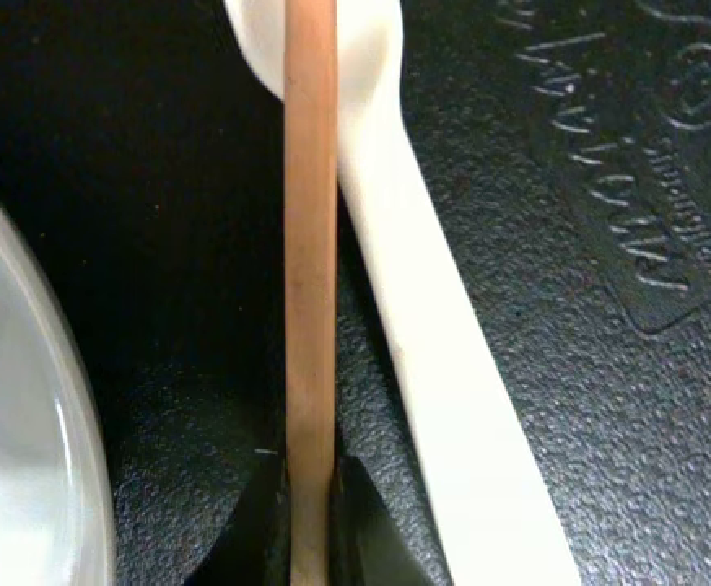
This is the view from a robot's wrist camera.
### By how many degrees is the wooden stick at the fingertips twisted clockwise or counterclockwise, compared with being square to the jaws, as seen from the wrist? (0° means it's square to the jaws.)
0 degrees

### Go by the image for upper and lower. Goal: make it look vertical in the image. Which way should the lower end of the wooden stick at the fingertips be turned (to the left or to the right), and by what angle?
0 degrees

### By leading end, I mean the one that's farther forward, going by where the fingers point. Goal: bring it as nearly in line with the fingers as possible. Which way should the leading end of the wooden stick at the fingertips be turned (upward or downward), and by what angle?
Turn it downward by 72 degrees

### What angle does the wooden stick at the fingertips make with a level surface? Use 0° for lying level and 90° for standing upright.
2 degrees

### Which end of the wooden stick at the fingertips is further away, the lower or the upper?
The lower end

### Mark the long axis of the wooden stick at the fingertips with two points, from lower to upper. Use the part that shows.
307,585 and 312,0

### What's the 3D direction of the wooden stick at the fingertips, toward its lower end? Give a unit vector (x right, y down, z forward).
x=-0.02, y=0.99, z=0.12

